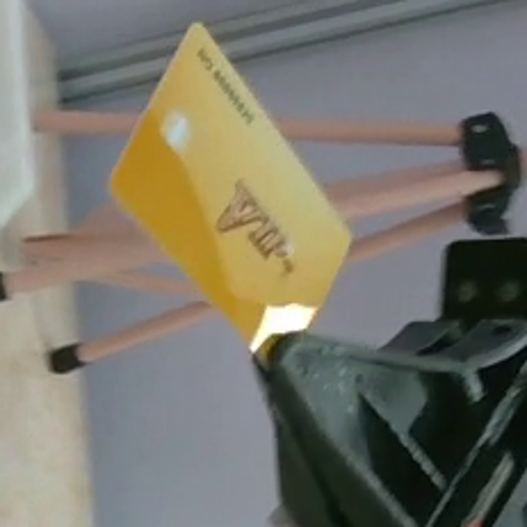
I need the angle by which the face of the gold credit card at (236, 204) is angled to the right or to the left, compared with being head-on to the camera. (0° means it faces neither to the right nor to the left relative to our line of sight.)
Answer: Right by 44 degrees
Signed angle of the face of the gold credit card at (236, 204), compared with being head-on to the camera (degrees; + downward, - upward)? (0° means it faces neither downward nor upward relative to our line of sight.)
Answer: -5
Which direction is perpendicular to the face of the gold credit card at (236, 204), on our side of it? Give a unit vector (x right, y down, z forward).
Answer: x=0.72, y=-0.01, z=-0.70
